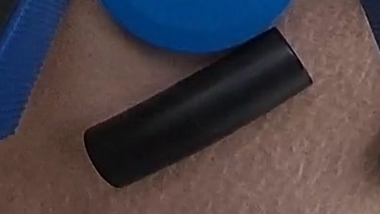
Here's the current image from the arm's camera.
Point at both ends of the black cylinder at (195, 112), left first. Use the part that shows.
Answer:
(94, 168) and (292, 48)
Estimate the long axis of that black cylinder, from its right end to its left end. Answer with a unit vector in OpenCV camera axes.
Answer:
x=-0.82, y=0.54, z=0.21
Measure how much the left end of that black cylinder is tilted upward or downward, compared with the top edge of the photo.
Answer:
31 deg downward
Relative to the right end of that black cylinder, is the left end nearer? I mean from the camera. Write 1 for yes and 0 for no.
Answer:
0
